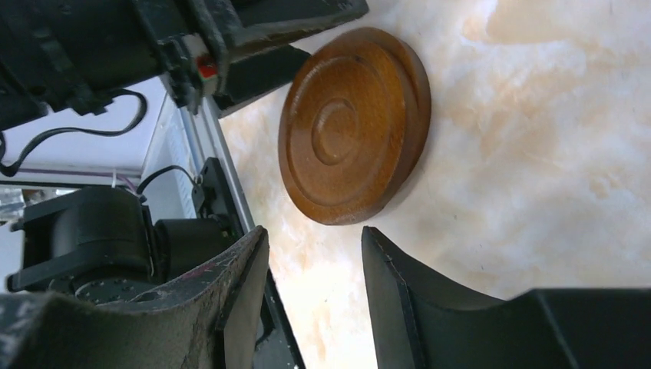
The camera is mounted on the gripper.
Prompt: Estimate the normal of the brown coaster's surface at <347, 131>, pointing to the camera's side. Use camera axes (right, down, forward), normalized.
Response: (-0.73, 0.00, -0.68)

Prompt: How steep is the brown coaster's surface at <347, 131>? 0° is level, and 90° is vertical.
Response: 3 degrees

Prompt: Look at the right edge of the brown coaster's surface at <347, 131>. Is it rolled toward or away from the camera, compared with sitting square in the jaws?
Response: toward the camera

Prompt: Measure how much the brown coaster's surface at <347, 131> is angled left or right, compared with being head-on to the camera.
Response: 44 degrees left

